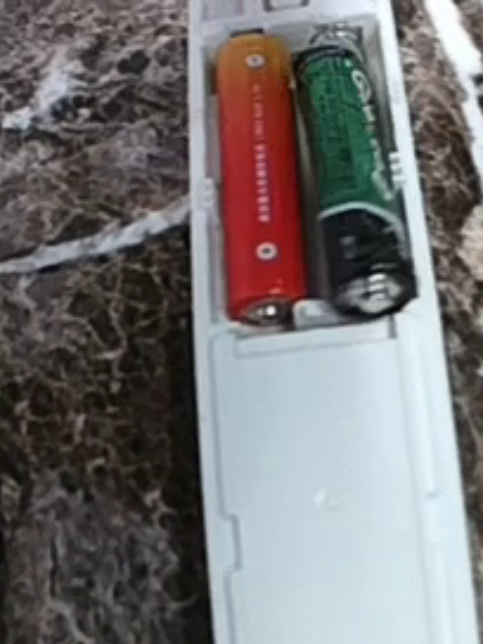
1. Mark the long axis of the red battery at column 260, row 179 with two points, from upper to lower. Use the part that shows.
column 250, row 33 and column 271, row 324
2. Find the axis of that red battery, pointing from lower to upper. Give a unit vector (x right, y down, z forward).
x=-0.07, y=-0.91, z=0.40
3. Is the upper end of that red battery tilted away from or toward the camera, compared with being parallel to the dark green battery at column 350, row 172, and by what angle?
5° toward
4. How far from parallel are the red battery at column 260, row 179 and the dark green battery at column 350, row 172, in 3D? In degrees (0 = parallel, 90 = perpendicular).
6°
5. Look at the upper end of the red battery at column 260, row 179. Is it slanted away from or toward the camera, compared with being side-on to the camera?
Away
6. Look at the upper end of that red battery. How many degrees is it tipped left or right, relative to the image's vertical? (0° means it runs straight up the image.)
4° left
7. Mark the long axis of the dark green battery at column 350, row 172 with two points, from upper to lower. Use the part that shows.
column 318, row 29 and column 381, row 315
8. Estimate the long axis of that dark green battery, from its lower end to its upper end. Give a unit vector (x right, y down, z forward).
x=-0.13, y=-0.87, z=0.47
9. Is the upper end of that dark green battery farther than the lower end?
Yes
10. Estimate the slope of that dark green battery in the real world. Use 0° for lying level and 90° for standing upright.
5°
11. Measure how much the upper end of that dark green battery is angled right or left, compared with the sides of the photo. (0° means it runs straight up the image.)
12° left
